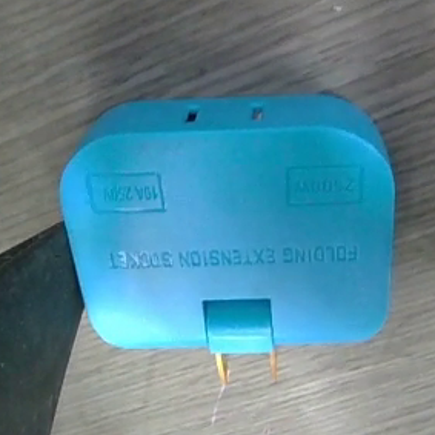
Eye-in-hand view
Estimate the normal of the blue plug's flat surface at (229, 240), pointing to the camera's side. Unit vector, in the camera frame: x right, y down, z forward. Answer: (-0.10, 0.47, -0.88)
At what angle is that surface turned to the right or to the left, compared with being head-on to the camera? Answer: To the left by 6 degrees.
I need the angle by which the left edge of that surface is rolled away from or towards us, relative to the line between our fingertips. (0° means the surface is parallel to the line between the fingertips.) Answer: 0 degrees.
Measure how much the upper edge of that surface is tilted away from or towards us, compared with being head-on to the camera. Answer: Towards us by 30 degrees.
